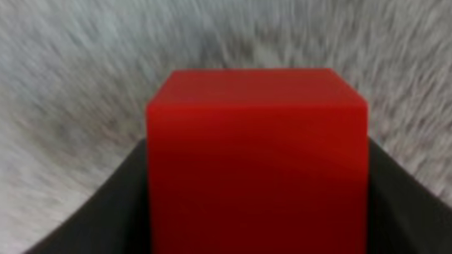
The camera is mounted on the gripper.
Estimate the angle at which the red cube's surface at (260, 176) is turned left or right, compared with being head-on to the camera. right by 4 degrees
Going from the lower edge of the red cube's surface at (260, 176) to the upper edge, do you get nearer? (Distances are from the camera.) yes
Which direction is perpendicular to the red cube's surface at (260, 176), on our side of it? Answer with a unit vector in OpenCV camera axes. (0.00, 0.29, -0.96)
